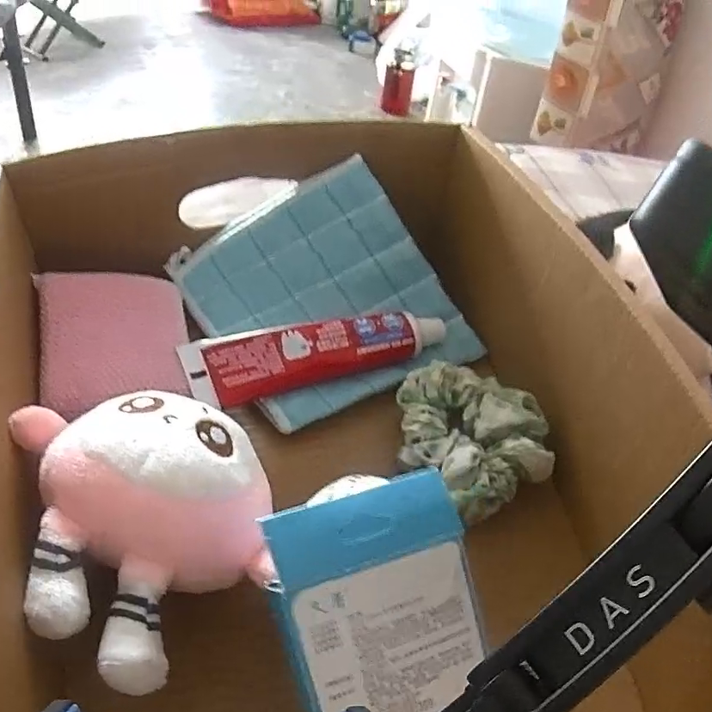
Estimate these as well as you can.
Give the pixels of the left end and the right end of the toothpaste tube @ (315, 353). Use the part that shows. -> (185, 385) and (444, 326)
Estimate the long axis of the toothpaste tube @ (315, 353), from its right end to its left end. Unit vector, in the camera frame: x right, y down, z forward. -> (-0.91, 0.22, -0.36)
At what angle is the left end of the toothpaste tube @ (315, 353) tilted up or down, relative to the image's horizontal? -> Down by 13 deg
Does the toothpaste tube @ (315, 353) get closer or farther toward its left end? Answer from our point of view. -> Closer
